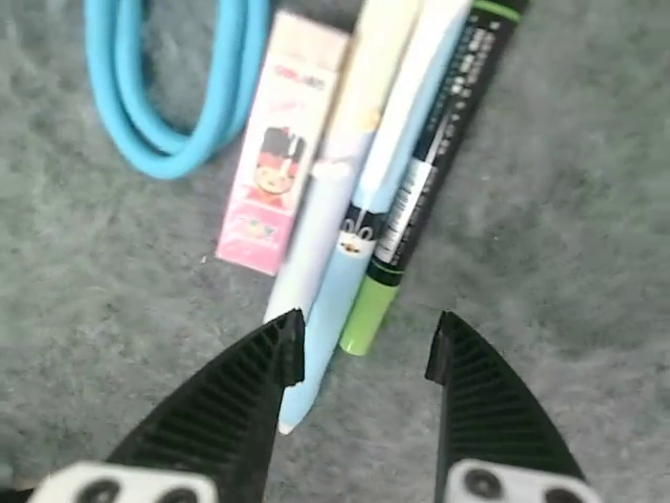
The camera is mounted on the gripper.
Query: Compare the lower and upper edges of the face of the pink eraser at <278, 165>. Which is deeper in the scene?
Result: lower
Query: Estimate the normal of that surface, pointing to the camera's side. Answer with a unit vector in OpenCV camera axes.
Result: (-0.02, 0.37, -0.93)
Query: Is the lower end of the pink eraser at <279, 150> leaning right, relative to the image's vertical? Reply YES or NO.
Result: NO
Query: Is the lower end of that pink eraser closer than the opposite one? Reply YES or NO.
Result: NO
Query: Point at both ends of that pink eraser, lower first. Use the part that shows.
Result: <244, 268> and <316, 22>
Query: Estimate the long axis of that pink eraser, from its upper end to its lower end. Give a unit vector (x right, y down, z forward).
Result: (-0.32, 0.88, 0.35)
